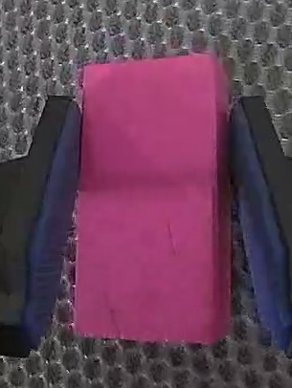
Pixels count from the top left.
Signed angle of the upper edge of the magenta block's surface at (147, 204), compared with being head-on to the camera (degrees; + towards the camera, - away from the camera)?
-5
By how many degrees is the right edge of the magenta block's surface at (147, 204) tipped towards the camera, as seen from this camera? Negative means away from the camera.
11
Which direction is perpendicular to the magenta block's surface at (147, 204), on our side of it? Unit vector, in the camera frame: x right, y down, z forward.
[-0.19, -0.11, -0.98]
